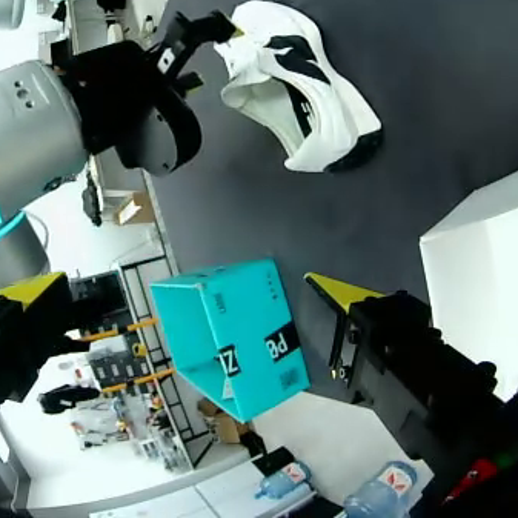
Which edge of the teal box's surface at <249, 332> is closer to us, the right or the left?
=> The left edge
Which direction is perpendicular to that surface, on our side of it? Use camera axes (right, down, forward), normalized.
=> [0.52, -0.10, -0.85]
